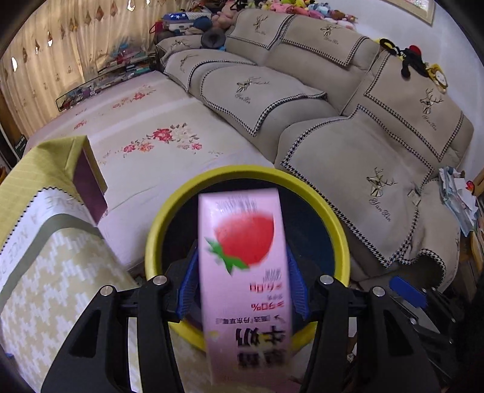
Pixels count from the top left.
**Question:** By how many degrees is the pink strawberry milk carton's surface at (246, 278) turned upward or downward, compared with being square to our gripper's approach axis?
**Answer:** Upward by 38°

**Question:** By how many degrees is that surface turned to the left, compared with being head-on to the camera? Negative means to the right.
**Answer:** 0

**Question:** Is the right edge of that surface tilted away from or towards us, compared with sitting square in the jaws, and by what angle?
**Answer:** Towards us by 2°

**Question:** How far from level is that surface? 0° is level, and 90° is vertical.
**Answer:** 12°

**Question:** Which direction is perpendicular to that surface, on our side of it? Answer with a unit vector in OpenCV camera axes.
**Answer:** [-0.02, -0.40, -0.91]

